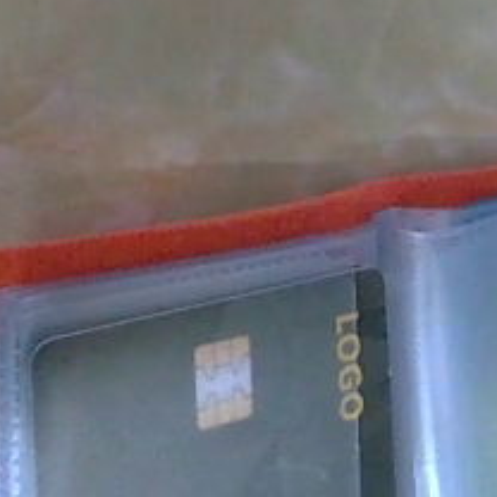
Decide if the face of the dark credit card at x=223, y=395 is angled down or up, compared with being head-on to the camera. down
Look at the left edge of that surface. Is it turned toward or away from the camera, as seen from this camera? toward
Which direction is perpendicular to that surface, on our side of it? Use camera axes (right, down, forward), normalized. [0.43, 0.24, -0.87]
